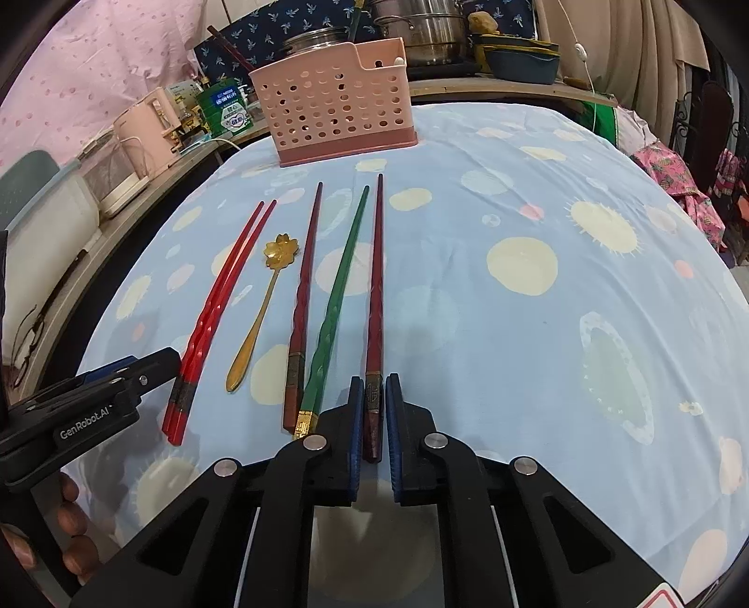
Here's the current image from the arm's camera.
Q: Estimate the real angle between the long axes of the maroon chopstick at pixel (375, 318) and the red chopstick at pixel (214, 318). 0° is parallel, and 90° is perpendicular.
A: 1°.
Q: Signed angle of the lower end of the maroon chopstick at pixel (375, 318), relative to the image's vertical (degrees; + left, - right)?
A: 2
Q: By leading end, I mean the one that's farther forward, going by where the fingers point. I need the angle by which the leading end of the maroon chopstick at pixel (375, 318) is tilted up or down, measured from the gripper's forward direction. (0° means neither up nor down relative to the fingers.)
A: Up by 37°.
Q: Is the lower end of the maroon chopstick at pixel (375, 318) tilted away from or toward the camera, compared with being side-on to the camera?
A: Toward.
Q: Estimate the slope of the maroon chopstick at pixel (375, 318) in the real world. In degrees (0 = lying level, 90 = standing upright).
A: 0°.
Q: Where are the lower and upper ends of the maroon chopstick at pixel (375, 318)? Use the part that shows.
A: (371, 462) and (380, 174)
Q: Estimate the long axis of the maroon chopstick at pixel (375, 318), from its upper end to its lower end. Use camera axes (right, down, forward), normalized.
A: (-0.03, 0.76, -0.65)
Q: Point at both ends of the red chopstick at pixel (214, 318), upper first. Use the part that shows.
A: (275, 200) and (172, 444)
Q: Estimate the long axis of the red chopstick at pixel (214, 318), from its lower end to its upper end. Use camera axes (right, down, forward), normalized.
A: (0.04, -0.76, 0.65)
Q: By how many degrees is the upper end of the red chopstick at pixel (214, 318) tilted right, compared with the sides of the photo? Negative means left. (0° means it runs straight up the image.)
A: 23
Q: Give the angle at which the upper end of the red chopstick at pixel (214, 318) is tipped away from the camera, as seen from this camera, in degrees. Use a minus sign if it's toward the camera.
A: 37
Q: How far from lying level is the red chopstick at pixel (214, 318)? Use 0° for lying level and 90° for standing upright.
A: 1°.
